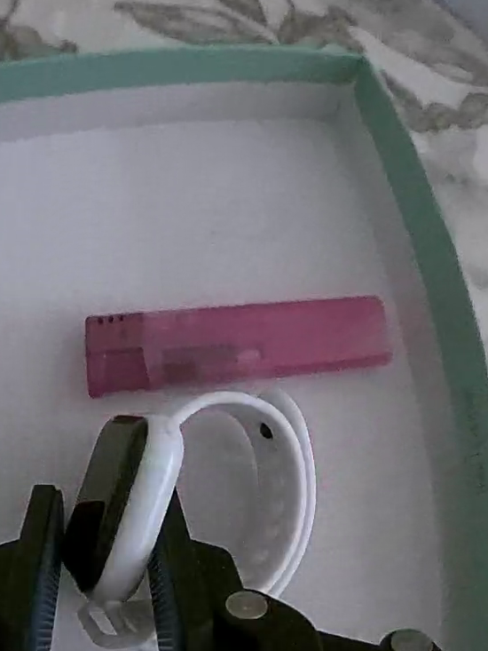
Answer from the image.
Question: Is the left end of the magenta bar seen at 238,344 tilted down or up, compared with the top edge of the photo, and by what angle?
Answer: Down by 5 degrees

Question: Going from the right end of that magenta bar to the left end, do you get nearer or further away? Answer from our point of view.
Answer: Nearer

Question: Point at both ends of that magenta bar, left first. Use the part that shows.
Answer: 85,357 and 389,331

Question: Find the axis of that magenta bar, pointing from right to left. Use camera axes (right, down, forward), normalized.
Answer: x=-0.95, y=0.08, z=-0.30

